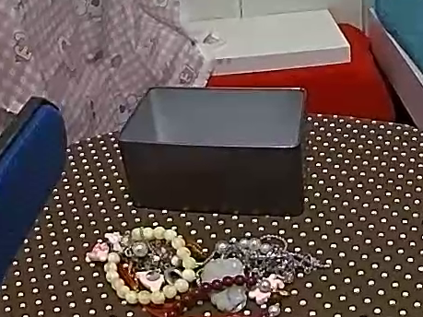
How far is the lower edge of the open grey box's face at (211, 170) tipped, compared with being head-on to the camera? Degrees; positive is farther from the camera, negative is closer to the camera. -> 37
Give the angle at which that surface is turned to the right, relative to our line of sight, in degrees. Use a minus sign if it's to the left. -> -14
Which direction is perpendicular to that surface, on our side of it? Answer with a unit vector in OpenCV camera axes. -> (-0.20, 0.57, -0.80)
